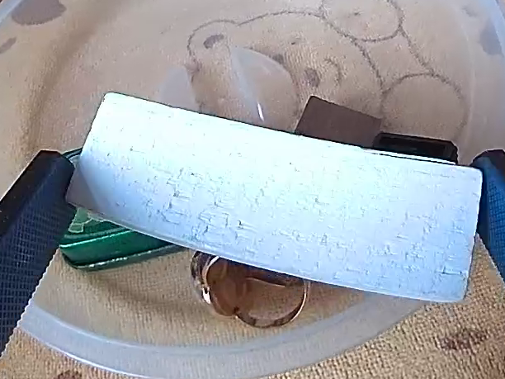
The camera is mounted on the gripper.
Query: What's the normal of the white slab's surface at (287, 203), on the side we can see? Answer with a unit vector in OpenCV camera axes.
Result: [-0.16, -0.15, -0.98]
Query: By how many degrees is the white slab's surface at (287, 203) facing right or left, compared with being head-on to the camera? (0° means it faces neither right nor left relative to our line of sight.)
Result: left by 6°
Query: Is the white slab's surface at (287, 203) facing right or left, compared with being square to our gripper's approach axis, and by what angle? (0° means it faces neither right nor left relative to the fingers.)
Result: left by 10°
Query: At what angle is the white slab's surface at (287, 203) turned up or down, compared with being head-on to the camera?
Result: up by 7°
